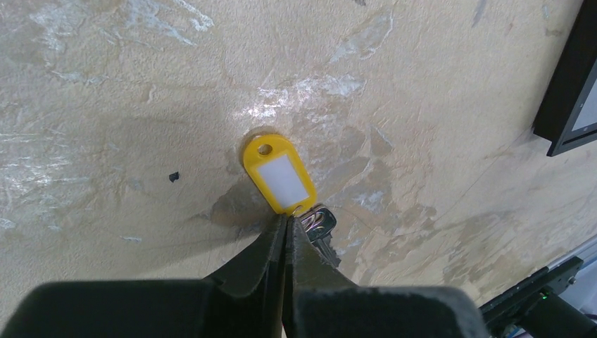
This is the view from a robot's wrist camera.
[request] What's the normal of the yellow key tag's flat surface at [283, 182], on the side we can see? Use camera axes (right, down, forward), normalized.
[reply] (0.35, 0.51, -0.79)
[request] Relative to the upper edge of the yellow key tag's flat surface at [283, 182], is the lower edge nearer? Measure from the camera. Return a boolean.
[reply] False
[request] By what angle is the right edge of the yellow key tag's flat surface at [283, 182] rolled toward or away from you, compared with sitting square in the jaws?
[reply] 21 degrees away.
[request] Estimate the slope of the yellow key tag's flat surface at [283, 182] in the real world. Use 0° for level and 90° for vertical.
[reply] 5 degrees.
